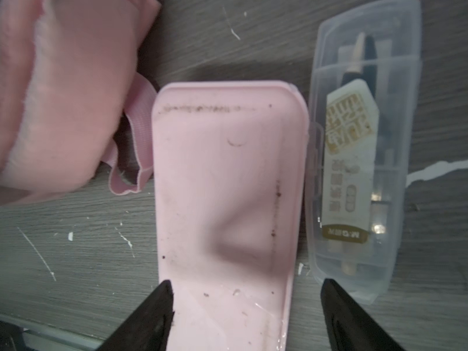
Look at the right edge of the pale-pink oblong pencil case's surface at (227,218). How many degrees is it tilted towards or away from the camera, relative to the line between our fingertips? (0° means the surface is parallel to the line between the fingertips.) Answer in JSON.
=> {"direction": "towards", "degrees": 18}
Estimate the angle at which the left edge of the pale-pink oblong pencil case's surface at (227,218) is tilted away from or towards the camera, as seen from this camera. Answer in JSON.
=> {"direction": "away", "degrees": 26}
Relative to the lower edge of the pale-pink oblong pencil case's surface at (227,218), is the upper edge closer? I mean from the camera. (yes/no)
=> yes
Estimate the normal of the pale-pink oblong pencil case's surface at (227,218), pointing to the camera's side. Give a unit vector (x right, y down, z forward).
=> x=-0.38, y=0.16, z=-0.91
